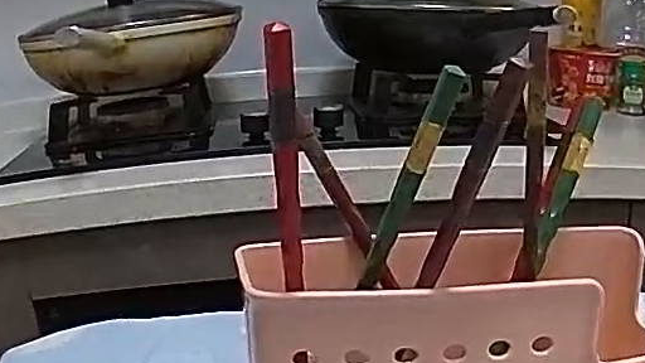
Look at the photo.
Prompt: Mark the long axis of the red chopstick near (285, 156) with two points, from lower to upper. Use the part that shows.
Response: (295, 291) and (277, 22)

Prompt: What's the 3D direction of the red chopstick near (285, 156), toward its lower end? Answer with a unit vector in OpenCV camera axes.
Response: x=0.03, y=0.86, z=0.52

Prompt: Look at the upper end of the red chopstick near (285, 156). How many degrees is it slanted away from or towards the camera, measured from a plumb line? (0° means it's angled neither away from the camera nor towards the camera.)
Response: 17° towards the camera

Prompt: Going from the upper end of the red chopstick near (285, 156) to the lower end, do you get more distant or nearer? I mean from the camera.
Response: more distant

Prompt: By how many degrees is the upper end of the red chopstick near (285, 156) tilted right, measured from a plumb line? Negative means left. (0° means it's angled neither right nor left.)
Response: -1

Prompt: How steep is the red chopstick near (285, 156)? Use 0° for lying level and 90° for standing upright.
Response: 73°

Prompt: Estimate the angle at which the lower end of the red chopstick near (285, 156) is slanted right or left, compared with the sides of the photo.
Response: 4° right

